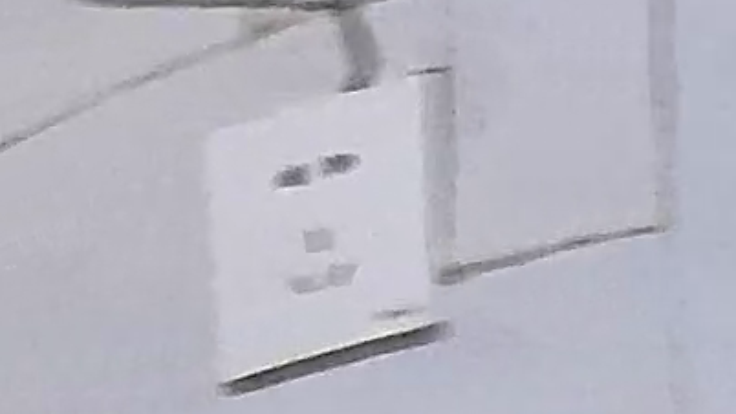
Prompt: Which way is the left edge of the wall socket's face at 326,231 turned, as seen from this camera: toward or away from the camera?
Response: away

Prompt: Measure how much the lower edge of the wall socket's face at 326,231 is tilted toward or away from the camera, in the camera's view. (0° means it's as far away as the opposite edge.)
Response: 1° toward

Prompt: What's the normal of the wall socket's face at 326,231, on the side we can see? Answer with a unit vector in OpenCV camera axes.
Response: [-0.34, -0.04, -0.94]

